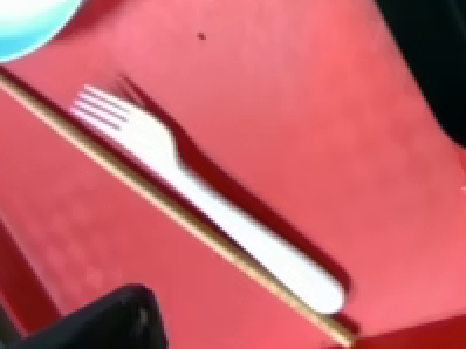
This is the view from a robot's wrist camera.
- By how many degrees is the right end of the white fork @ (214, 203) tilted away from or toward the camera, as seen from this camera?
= toward the camera by 9°
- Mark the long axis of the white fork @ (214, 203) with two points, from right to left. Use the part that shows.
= (338, 311) and (84, 88)
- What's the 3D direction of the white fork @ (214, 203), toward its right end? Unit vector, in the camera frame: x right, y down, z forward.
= [0.72, 0.67, -0.15]
